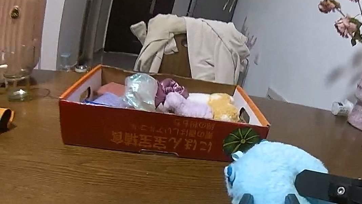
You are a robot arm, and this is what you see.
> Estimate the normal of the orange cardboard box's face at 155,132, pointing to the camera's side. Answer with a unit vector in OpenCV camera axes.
(0.01, 0.39, -0.92)
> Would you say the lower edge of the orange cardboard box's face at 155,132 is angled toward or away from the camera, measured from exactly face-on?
Away
